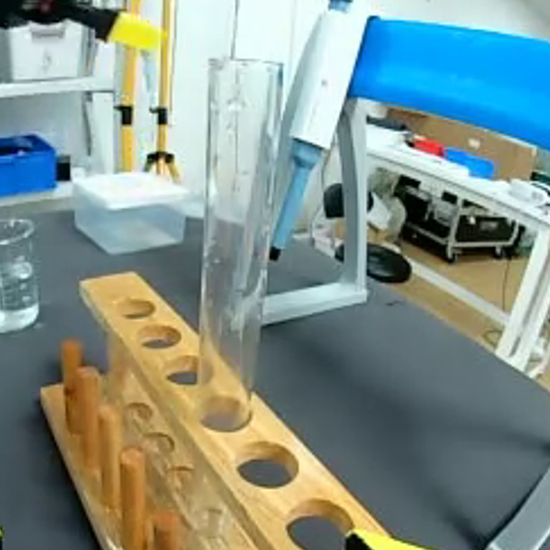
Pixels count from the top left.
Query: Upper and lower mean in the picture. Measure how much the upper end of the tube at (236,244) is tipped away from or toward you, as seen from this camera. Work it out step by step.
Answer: Ends: upper (244,60); lower (221,430)
Axis, lower to upper (right, down, forward): [0.11, -0.89, -0.44]
Result: 27° toward
